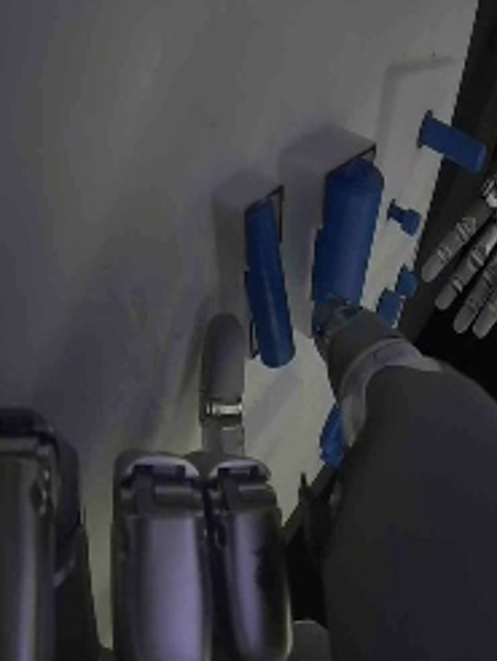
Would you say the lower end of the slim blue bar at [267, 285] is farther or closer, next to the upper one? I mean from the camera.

farther

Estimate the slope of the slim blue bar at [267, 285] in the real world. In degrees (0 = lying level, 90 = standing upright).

11 degrees

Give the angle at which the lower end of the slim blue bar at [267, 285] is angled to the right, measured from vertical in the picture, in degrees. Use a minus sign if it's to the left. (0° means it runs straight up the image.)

8

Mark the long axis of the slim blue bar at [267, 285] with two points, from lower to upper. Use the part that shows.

[278, 367] and [256, 201]

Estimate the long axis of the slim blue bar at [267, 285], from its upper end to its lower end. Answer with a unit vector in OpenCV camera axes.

(0.18, 0.80, 0.57)

